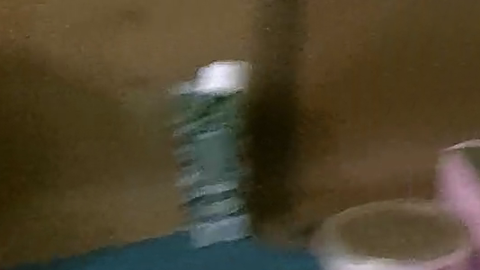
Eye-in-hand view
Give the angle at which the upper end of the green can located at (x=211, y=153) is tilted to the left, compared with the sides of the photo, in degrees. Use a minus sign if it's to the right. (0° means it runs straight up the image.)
4
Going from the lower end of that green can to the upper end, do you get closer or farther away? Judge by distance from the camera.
Closer
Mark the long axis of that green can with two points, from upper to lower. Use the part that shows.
(x=205, y=61) and (x=219, y=245)
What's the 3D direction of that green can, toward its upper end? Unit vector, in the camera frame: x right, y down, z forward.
x=-0.07, y=-0.99, z=-0.15
